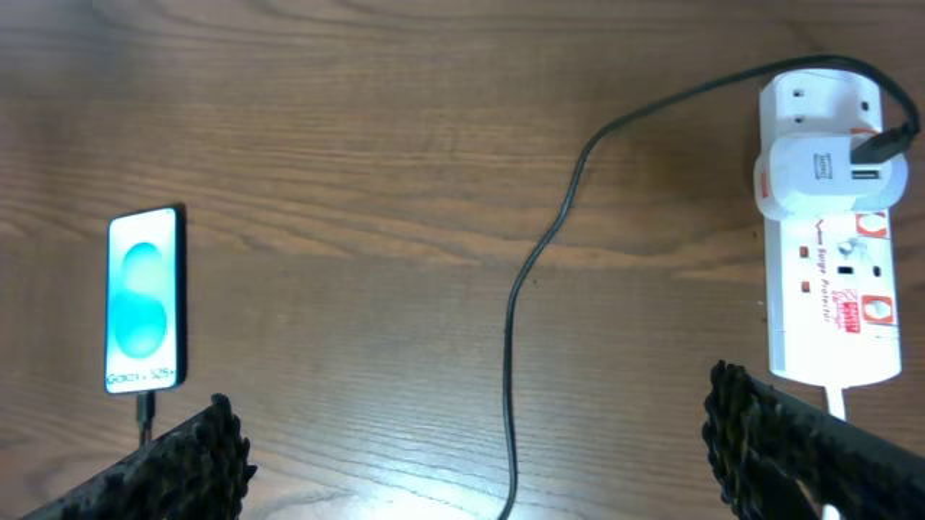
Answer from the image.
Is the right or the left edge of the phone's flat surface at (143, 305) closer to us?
right
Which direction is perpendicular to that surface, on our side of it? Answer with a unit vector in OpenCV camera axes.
x=-0.21, y=-0.15, z=-0.97
